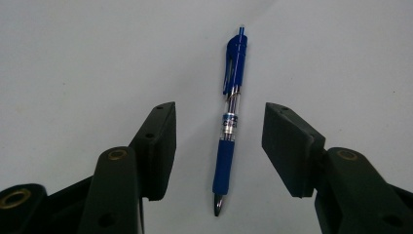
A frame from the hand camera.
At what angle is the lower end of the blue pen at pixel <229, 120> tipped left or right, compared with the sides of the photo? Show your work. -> Ends: lower <217, 216>; upper <240, 25>
Result: Left by 7°
